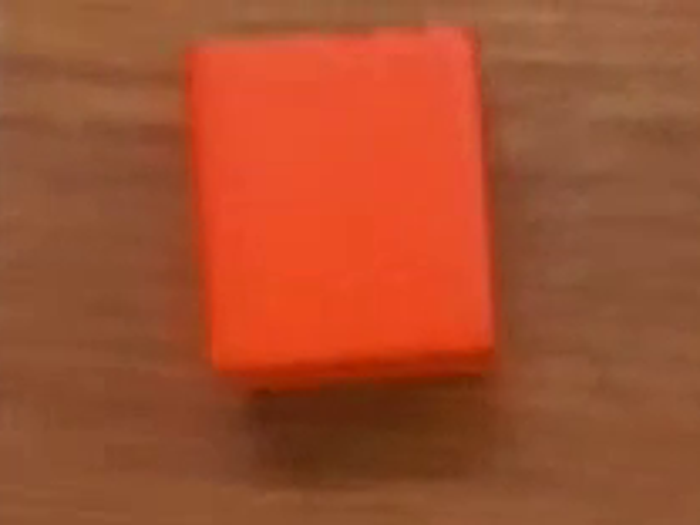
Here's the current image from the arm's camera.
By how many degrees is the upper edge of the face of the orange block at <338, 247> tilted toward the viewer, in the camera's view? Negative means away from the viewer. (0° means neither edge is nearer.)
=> -7
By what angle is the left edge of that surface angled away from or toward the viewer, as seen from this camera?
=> 8° away from the viewer
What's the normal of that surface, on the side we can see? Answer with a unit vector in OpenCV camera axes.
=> x=-0.14, y=-0.12, z=-0.98
